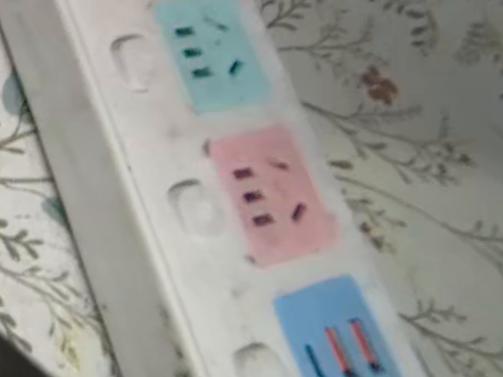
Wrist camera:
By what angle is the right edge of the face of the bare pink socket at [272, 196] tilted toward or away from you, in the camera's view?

Away by 54°.

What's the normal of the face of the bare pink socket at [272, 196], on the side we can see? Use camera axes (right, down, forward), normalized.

[0.79, -0.12, -0.60]

